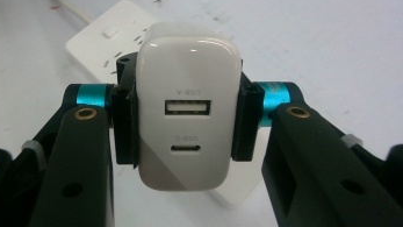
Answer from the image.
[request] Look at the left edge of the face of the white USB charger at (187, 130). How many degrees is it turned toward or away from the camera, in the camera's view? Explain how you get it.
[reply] Normal (right, down, forward): [0.14, 0.38, -0.91]
Result: toward by 6 deg
